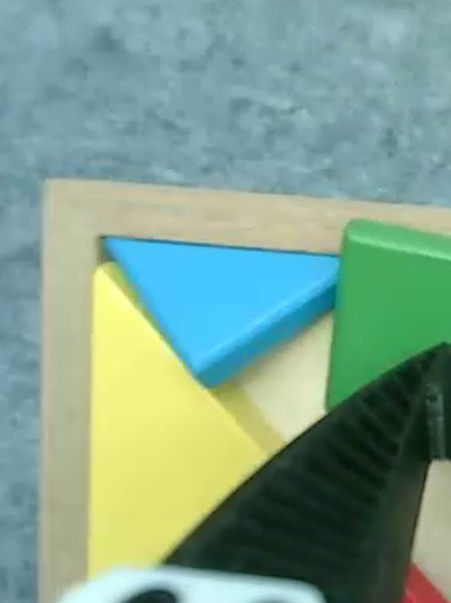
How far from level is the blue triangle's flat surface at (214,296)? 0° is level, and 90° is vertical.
18 degrees
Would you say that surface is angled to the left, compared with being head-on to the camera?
yep
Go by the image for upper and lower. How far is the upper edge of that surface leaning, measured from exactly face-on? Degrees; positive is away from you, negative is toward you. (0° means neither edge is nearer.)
9
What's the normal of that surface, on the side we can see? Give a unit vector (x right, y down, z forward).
(-0.37, -0.13, -0.92)
